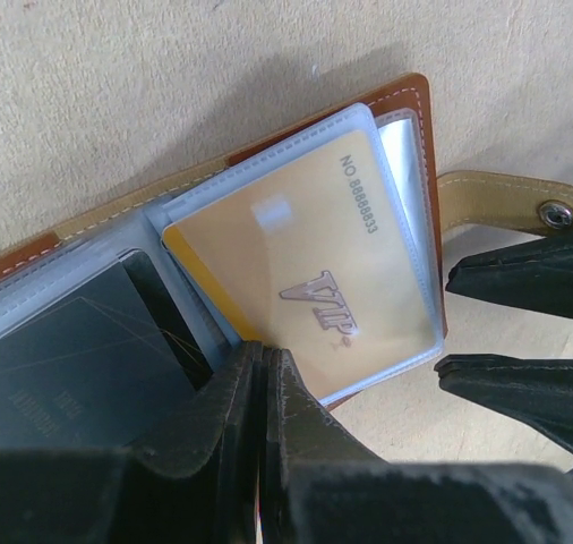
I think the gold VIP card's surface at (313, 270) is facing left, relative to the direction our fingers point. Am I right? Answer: no
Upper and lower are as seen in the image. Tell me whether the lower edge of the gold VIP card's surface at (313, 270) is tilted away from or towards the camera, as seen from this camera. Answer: away
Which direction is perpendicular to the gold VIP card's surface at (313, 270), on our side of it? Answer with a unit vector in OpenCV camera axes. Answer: [0.27, 0.55, -0.79]
